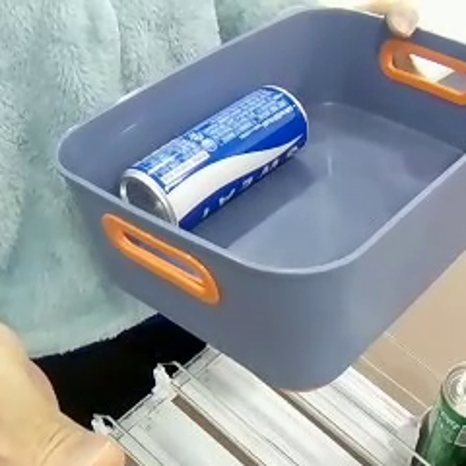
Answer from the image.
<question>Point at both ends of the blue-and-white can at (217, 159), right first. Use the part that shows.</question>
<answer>(302, 107) and (134, 214)</answer>
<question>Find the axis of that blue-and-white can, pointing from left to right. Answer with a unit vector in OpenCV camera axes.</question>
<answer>x=0.69, y=-0.51, z=0.52</answer>
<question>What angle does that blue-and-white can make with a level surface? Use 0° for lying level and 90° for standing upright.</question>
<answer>2 degrees.</answer>
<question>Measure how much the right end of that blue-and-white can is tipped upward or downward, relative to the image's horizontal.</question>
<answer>Up by 32 degrees.</answer>
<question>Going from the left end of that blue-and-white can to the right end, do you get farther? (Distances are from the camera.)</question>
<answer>Yes.</answer>
